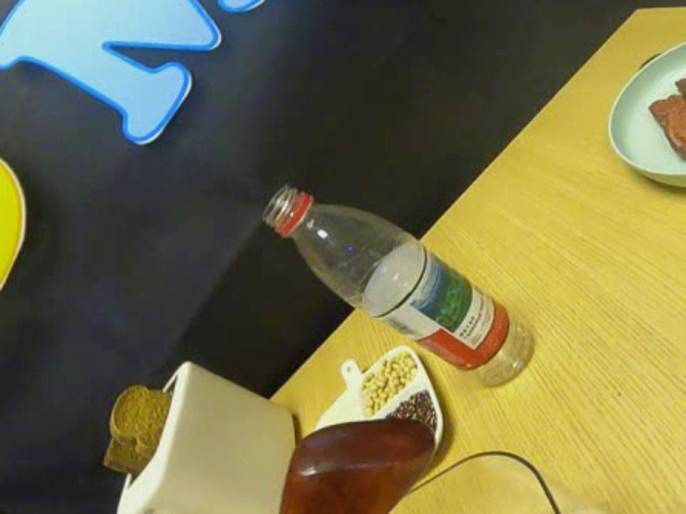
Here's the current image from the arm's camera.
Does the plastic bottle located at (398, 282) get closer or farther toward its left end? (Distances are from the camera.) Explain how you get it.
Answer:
Ends: left (271, 198); right (520, 370)
Axis, right to left (right, down, forward): [-0.78, -0.59, -0.20]
Result: closer
